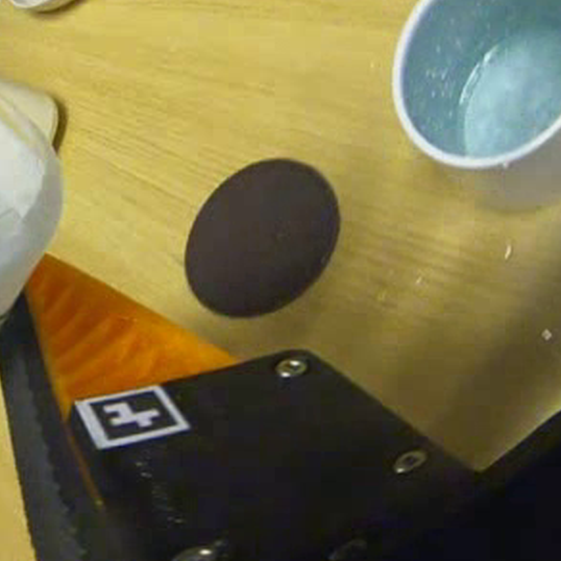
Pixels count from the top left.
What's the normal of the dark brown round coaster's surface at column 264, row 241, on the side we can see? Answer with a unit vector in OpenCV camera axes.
[-0.43, -0.13, -0.89]
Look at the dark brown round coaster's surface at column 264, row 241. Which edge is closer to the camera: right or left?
right
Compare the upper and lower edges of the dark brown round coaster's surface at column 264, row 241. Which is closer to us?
lower
